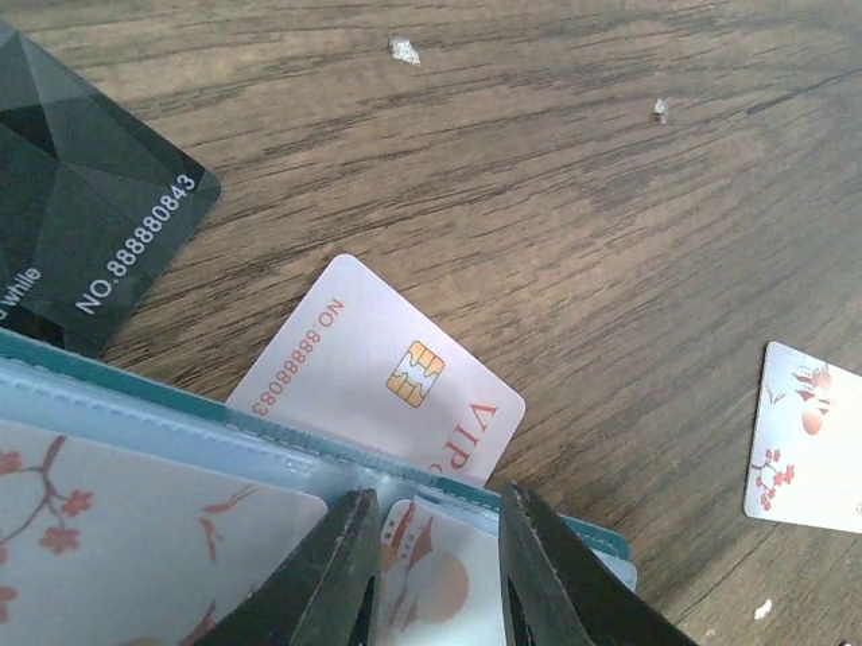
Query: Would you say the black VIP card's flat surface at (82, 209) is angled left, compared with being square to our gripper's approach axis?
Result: No.
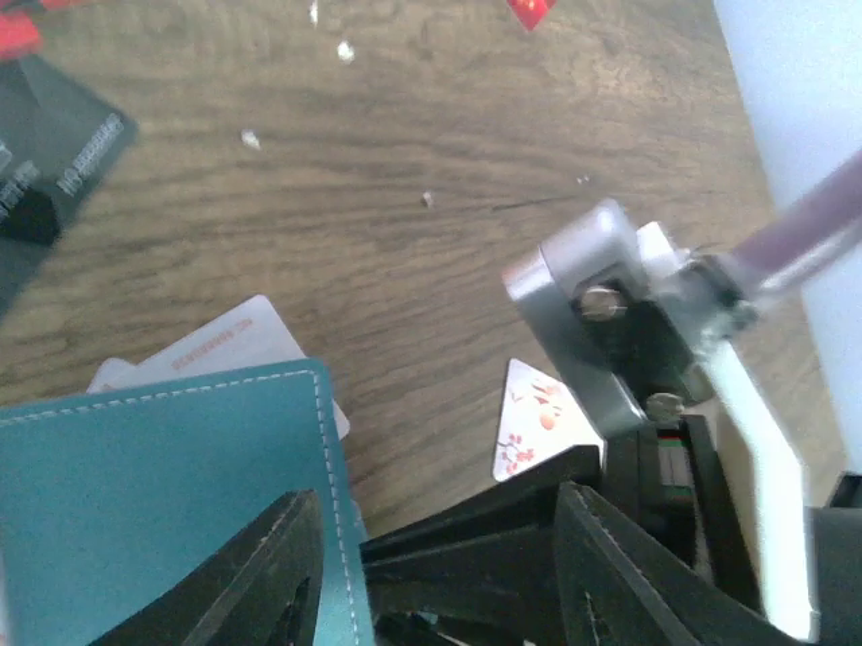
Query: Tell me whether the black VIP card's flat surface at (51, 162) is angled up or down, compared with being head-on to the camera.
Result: Up.
